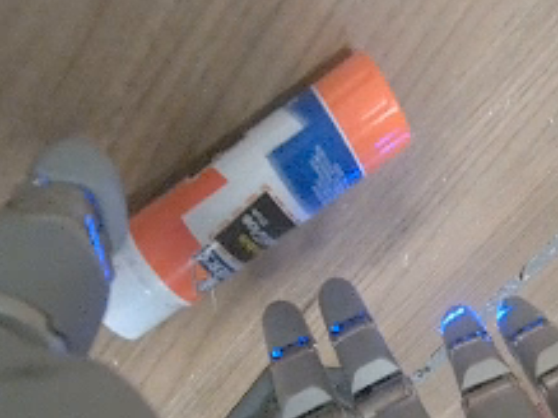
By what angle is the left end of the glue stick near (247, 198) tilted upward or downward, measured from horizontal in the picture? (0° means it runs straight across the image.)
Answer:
Downward by 39 degrees.
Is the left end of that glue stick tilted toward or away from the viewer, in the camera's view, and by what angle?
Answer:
Away from the viewer by 6 degrees.
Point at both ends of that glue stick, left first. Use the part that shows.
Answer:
(99, 317) and (388, 86)
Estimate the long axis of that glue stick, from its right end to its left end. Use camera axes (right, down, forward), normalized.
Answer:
[-0.80, 0.60, 0.07]
